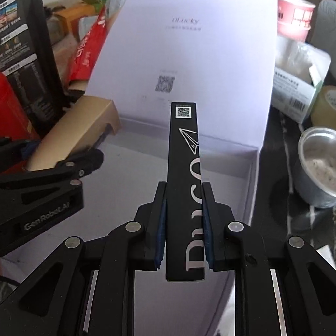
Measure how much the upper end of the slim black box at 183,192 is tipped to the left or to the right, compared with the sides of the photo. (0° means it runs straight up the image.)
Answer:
1 deg to the left.
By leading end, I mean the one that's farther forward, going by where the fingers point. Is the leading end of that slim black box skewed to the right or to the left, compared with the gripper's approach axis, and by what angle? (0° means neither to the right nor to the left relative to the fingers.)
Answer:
1 deg to the left.
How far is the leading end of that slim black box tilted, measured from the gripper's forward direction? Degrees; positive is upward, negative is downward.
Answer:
34
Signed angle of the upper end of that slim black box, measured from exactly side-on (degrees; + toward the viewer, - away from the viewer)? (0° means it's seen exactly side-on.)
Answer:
-31
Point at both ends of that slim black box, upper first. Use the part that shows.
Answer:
182,102 and 185,281
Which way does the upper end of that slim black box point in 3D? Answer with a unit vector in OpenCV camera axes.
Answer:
x=0.03, y=-0.85, z=0.53
